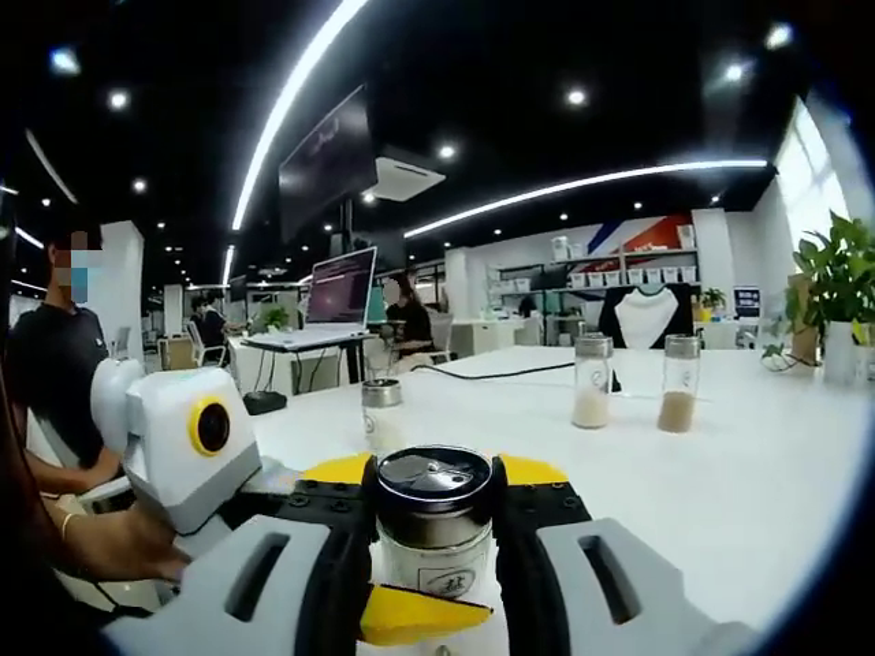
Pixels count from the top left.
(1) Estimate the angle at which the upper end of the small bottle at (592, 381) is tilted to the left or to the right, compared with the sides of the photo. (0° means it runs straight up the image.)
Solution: 3° right
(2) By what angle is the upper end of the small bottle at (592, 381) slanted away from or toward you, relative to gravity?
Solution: 0°
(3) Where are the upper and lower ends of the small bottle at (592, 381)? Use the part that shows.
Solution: (593, 334) and (588, 428)
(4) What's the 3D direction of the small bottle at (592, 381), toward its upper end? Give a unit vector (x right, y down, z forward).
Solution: (-0.05, -1.00, -0.04)
